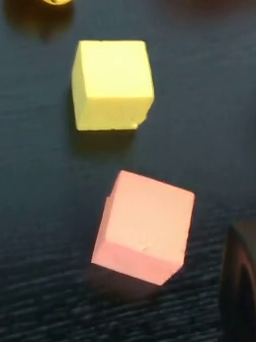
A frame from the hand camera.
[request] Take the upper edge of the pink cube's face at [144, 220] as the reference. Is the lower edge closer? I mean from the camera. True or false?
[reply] true
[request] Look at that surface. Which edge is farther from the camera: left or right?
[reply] right
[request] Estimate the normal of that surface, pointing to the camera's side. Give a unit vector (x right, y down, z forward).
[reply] (0.21, -0.42, -0.88)
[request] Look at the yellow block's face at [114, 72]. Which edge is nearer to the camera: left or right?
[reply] left
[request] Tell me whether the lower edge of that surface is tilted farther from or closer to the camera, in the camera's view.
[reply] closer
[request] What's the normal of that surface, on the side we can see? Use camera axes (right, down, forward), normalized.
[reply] (0.20, -0.43, -0.88)
